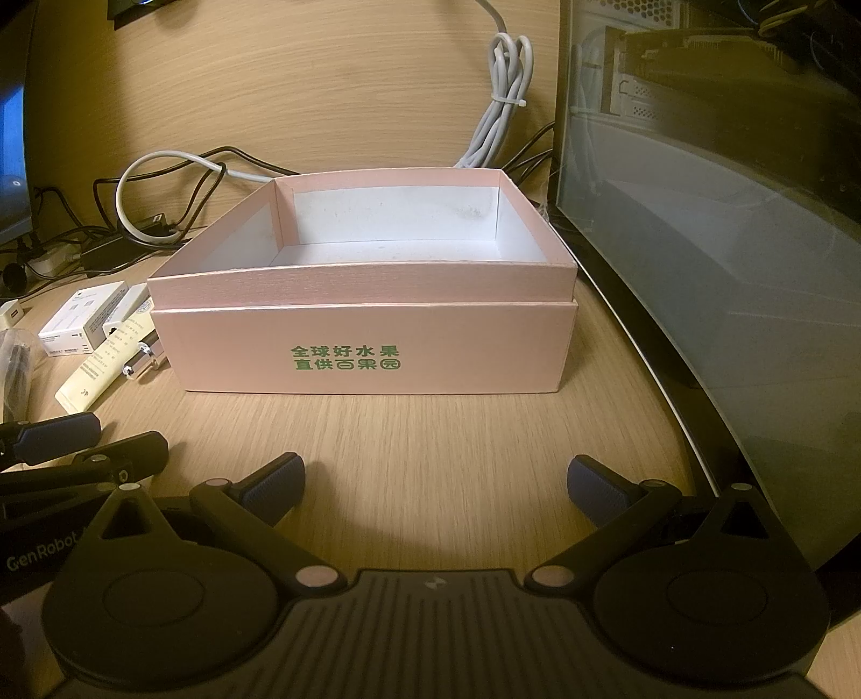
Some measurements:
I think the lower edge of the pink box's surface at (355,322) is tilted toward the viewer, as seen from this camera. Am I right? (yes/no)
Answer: No
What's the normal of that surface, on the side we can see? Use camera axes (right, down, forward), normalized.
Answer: x=0.03, y=0.55, z=-0.84
